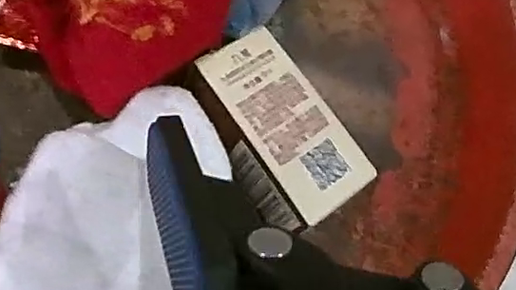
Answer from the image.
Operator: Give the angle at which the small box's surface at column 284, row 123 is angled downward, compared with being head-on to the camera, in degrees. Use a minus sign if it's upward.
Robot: -23
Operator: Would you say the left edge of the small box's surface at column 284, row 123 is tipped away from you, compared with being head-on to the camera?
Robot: No.
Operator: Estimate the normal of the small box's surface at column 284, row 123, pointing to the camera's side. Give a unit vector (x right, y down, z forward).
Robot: [0.27, -0.34, -0.90]
